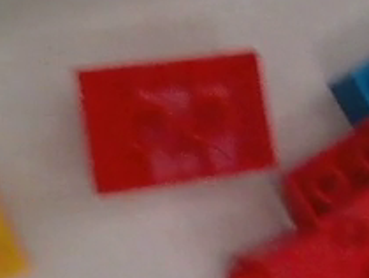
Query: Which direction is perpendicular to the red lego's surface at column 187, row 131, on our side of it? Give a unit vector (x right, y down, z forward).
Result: (0.18, -0.09, -0.98)
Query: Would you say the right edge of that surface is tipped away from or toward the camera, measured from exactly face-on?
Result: Away
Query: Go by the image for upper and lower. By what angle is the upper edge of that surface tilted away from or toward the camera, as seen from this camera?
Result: Away by 6°
